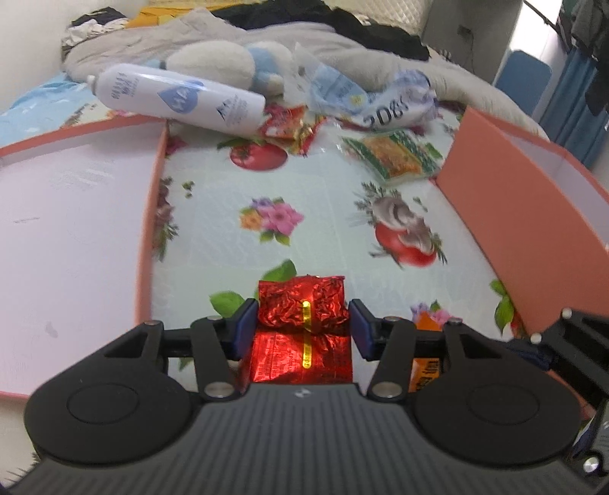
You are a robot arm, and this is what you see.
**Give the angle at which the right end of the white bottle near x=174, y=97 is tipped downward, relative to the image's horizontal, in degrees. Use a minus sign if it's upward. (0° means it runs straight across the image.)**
13

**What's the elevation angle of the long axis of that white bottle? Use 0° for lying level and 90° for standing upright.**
16°

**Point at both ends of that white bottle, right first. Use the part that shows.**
x=262, y=121 and x=86, y=81

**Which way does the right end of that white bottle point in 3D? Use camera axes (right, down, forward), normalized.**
[0.89, 0.18, 0.42]

